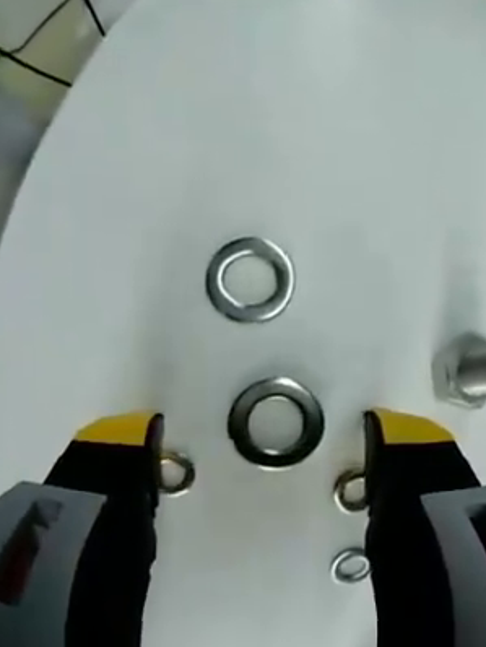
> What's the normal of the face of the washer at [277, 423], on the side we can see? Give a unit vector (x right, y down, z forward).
x=-0.06, y=-0.15, z=-0.99
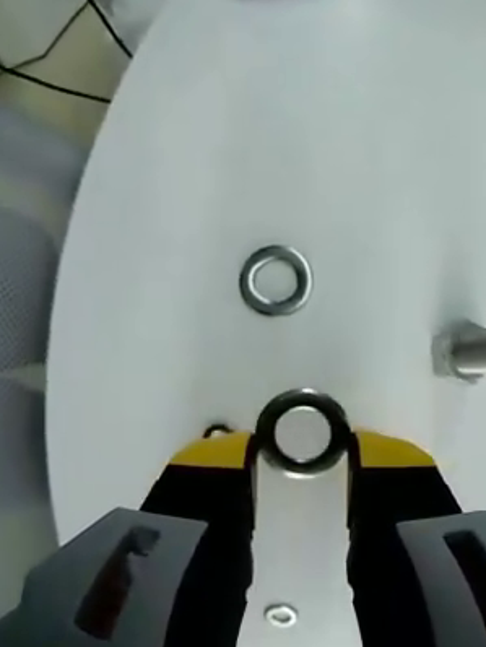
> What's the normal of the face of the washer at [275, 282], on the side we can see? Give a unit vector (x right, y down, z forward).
x=-0.19, y=-0.09, z=-0.98
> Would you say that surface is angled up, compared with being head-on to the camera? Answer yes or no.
yes
